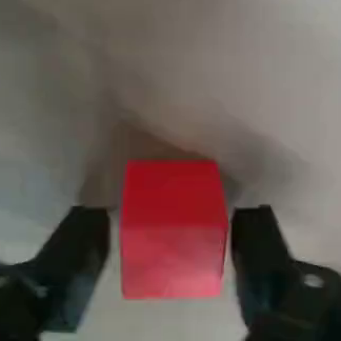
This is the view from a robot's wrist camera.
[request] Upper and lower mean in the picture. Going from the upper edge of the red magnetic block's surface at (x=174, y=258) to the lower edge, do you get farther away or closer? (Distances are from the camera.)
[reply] Farther away
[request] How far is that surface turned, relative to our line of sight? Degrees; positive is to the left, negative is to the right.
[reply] -4
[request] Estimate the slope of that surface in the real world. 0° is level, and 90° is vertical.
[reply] 1°
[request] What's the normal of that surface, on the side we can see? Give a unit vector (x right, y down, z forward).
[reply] (0.03, 0.58, -0.81)
